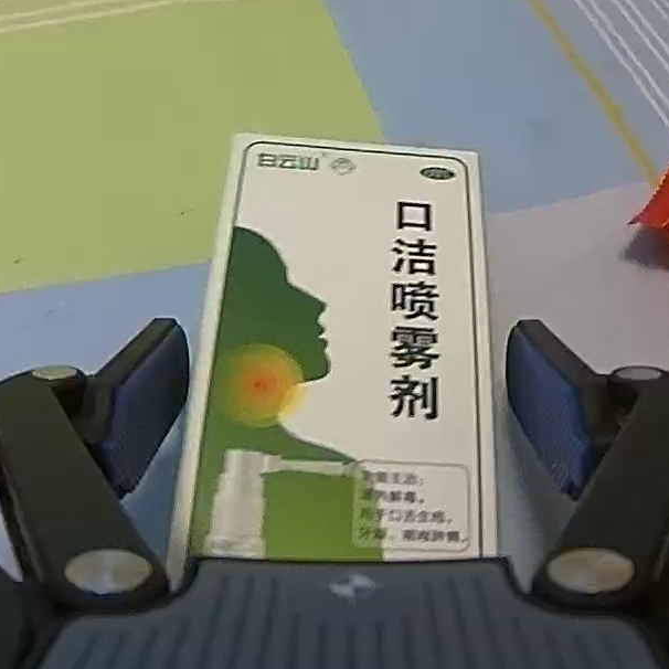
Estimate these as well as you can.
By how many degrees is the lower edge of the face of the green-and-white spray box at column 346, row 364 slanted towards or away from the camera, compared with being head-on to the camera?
22° towards the camera
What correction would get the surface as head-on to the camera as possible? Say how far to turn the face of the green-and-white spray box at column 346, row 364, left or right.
turn it 2° left
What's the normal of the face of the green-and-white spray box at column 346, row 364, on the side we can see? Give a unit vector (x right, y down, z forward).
x=0.02, y=-0.41, z=-0.91
